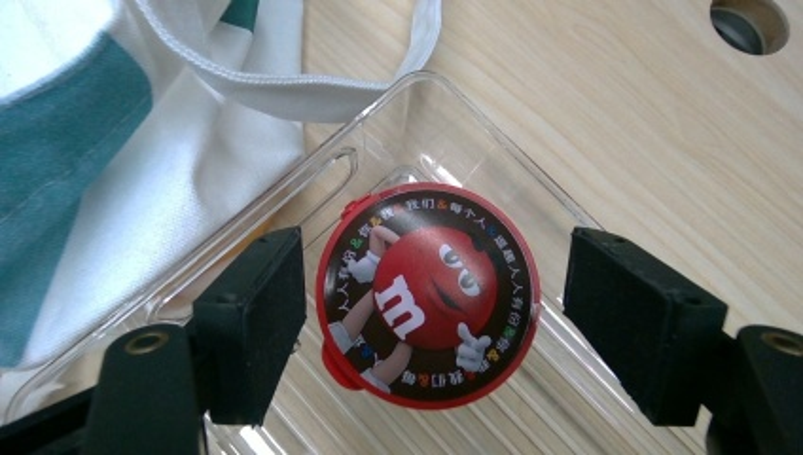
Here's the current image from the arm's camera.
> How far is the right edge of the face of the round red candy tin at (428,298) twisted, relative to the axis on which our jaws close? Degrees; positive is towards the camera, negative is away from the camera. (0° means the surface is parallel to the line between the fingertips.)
0
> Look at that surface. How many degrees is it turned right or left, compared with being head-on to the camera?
4 degrees right
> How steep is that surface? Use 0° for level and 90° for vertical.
5 degrees
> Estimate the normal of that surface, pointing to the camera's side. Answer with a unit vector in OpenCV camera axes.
[0.01, -0.21, -0.98]
